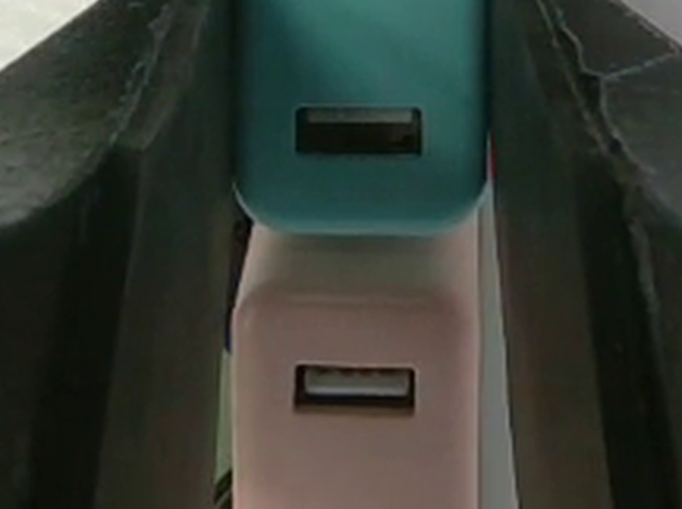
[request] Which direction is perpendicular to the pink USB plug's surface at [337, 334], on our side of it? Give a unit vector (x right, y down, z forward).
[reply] (-0.03, 0.48, -0.88)
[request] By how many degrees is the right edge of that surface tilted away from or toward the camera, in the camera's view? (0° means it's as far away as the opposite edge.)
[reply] Toward by 2 deg.
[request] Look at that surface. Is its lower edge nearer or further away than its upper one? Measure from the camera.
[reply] Further away.
